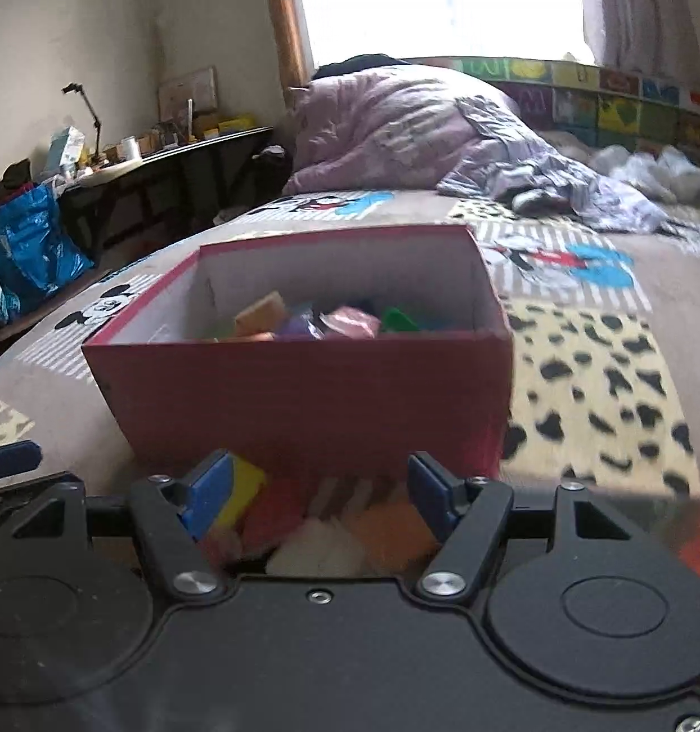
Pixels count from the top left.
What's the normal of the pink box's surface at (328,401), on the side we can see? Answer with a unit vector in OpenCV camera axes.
[-0.16, 0.56, -0.82]
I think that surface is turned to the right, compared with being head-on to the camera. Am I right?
no
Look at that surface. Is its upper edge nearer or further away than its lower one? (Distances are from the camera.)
nearer
